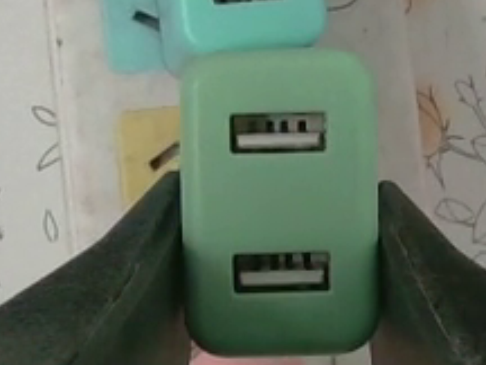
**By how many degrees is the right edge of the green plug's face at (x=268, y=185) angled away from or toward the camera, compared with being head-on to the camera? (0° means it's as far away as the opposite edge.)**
5 degrees toward

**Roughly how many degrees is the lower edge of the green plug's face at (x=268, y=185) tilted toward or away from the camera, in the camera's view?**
1 degree away

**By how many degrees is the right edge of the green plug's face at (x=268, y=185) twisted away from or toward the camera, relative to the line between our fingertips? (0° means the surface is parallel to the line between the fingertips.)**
3 degrees toward

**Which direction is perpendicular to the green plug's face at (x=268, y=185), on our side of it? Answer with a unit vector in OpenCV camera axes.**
x=-0.12, y=0.01, z=-0.99

